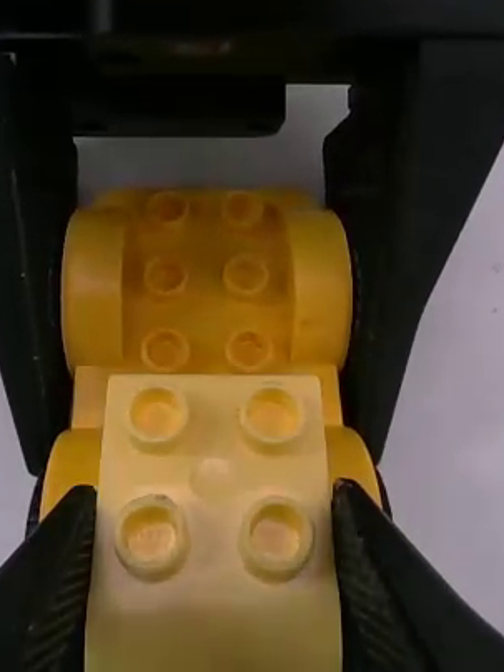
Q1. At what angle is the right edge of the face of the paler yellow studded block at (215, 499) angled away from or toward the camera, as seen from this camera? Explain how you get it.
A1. Normal (right, down, forward): [0.06, -0.44, -0.89]
Result: 1° away

